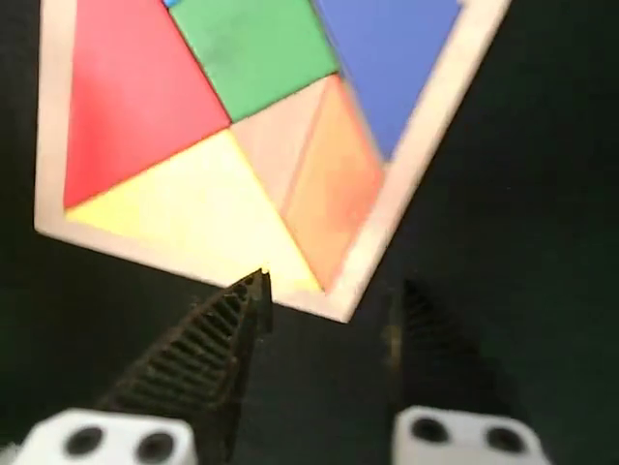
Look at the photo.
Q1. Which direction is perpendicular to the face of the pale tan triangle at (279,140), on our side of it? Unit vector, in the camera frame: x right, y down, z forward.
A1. x=-0.01, y=0.46, z=-0.89

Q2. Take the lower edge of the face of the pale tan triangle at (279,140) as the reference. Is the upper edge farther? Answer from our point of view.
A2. no

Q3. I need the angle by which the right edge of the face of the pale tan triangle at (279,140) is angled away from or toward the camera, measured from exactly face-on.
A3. toward by 4 deg

